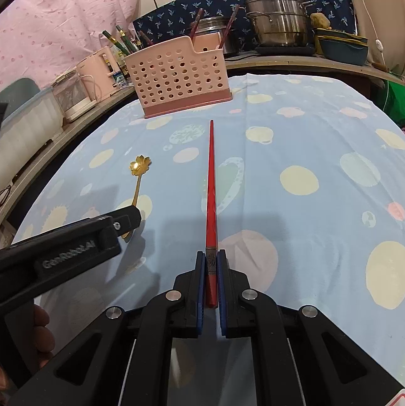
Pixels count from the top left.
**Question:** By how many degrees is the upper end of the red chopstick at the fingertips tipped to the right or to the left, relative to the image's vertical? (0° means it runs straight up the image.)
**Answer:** 0°

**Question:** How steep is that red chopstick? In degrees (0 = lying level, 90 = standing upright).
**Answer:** 0°

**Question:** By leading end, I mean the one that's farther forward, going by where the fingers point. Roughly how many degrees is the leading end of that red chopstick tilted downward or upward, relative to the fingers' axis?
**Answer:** 35° upward

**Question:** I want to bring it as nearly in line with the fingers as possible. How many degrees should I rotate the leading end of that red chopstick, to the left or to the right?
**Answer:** 0°

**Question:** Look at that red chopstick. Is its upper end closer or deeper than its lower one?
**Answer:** Deeper

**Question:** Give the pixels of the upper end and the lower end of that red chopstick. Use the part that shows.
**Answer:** 211,120 and 211,308

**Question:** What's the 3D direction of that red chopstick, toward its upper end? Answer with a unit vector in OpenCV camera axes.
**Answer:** (0.03, -0.73, 0.68)

